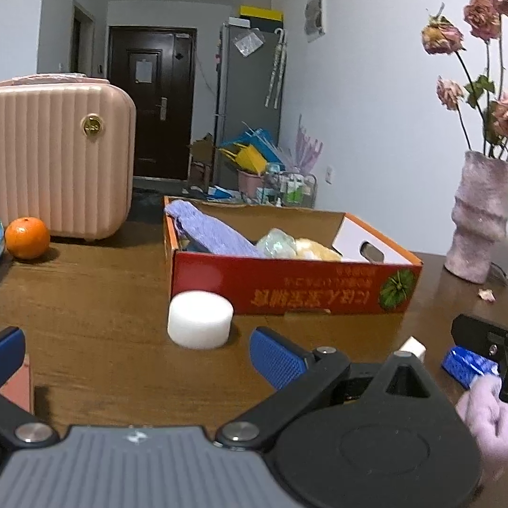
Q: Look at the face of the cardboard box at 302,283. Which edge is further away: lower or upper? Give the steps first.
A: Normal (right, down, forward): (0.26, 0.42, -0.87)
Result: The lower edge.
